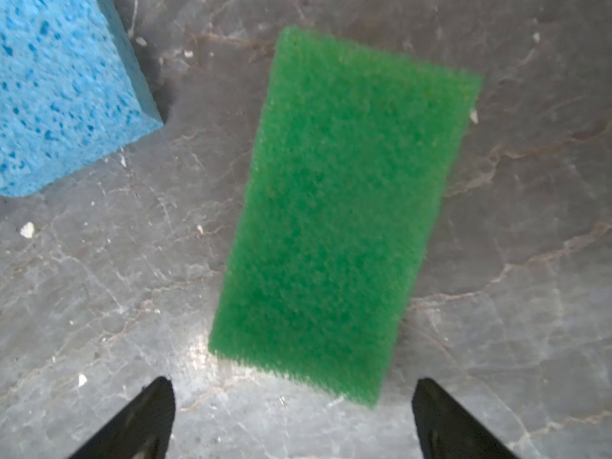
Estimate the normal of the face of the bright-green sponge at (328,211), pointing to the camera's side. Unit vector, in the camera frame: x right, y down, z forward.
[-0.05, 0.10, -0.99]
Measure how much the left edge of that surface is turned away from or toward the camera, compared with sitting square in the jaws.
away by 6°
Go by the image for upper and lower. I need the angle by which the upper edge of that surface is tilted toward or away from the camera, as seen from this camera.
toward by 2°
